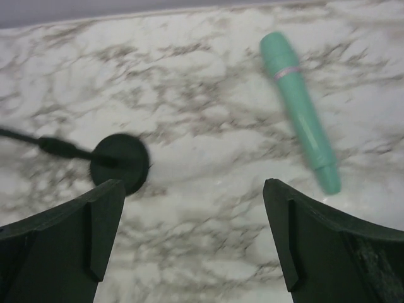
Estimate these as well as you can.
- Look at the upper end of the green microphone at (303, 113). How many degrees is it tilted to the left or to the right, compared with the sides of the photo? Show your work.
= Ends: upper (271, 33); lower (334, 194)
Result: 21° to the left.
